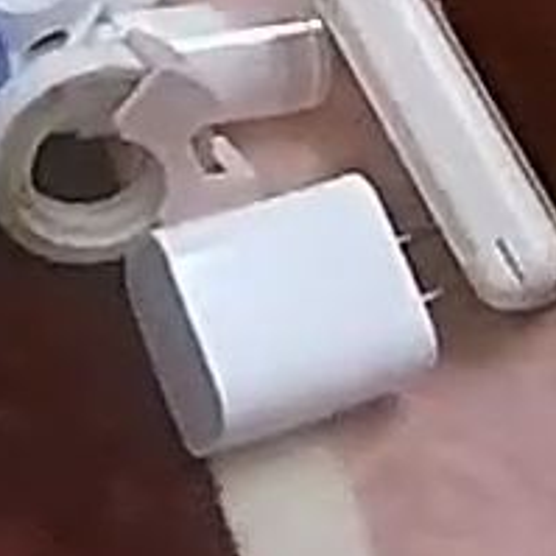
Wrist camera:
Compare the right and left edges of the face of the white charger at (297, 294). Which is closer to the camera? the left edge
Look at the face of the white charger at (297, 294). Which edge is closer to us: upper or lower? the lower edge
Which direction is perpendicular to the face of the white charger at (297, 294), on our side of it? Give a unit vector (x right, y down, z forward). x=0.28, y=-0.30, z=-0.91
